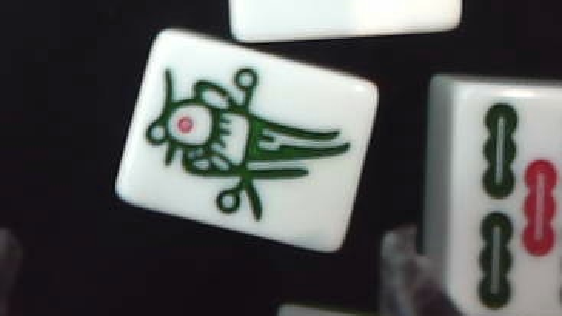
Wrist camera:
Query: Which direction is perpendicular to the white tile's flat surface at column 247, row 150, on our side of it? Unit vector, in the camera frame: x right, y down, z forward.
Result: [0.04, 0.21, -0.98]
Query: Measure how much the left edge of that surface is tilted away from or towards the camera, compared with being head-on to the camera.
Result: 0 deg
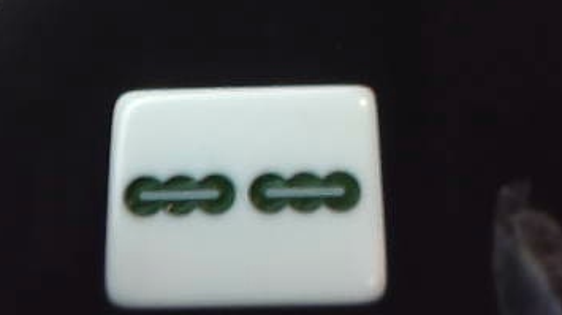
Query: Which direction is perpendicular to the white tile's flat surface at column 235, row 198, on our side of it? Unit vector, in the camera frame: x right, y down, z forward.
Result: [-0.03, 0.07, -1.00]
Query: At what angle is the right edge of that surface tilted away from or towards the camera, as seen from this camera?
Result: towards by 5 deg
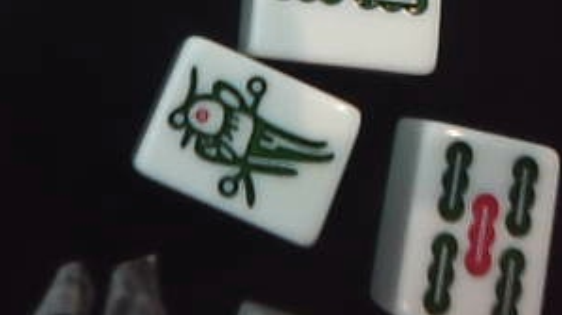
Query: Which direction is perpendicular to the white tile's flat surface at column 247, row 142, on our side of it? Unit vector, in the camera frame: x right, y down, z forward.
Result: [0.20, 0.07, -0.98]
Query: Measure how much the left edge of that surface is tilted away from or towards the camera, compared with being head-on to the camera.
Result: towards by 10 deg
